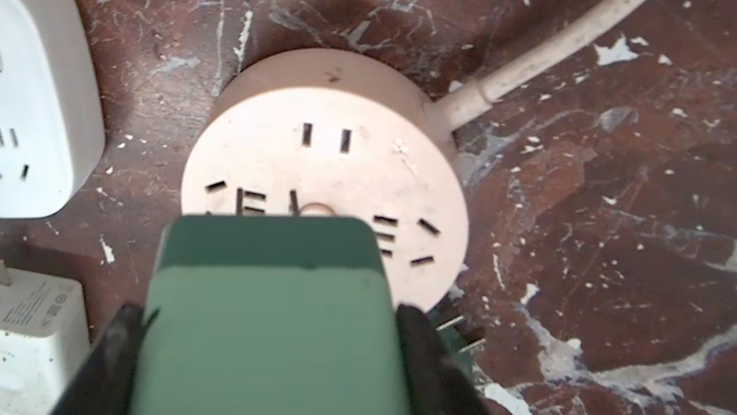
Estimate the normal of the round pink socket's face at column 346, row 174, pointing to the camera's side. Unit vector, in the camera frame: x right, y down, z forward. x=-0.05, y=0.62, z=-0.78
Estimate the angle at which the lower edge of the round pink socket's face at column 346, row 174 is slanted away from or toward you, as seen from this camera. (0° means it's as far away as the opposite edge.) 36 degrees away.
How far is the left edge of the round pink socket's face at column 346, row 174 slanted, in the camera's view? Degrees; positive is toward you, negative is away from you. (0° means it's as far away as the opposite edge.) -6
